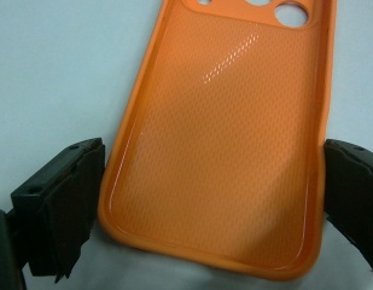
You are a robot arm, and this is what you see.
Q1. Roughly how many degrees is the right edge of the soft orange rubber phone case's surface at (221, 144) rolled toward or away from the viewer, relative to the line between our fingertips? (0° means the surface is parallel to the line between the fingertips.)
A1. Toward by 2°.

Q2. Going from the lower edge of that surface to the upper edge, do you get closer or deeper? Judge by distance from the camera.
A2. Deeper.

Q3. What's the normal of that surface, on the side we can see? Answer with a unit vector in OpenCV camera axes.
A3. x=-0.04, y=-0.29, z=-0.96

